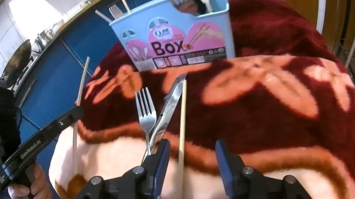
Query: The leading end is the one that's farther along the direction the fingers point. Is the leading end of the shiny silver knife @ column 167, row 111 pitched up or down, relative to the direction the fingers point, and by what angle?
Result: 42° up
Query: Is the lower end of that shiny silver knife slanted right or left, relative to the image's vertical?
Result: left
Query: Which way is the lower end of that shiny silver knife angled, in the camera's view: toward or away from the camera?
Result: toward the camera
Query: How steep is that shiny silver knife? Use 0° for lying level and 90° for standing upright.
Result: 3°
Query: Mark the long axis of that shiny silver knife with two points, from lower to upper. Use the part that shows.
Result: column 151, row 150 and column 183, row 72
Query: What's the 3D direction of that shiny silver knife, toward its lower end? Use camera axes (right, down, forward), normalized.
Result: [-0.31, 0.78, -0.54]
